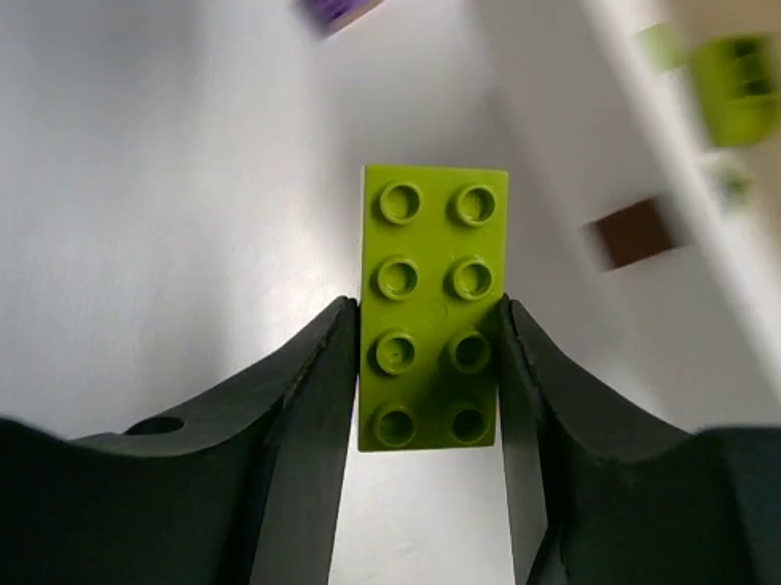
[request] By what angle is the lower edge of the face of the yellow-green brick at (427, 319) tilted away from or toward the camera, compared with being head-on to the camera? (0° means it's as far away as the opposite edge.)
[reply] 9 deg away from the camera
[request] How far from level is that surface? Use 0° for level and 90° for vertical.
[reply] 16 deg
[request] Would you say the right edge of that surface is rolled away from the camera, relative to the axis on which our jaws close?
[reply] Yes
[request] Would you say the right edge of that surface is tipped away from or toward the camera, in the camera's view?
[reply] Away from the camera
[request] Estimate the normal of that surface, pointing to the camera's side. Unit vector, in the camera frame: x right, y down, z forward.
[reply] [0.13, 0.11, -0.99]
